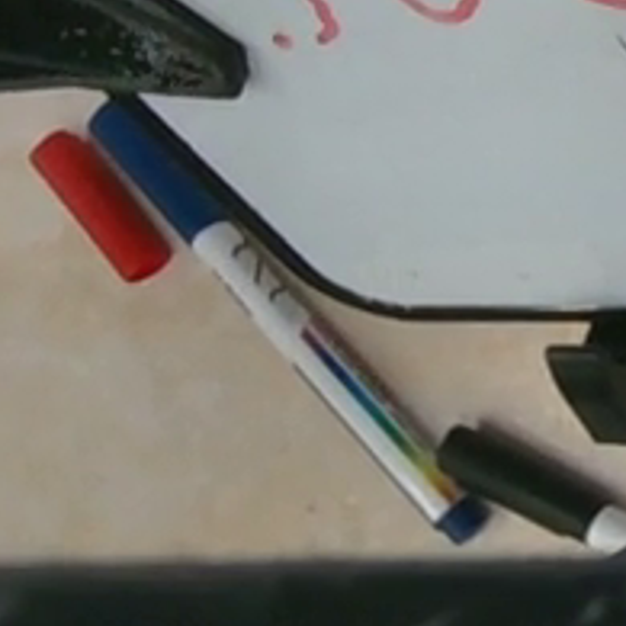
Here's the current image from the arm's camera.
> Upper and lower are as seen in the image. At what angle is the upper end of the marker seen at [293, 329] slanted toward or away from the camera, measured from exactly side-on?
away by 22°
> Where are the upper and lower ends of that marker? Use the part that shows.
[101, 107] and [473, 534]
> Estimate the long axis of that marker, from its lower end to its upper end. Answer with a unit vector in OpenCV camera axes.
x=-0.58, y=-0.73, z=0.36
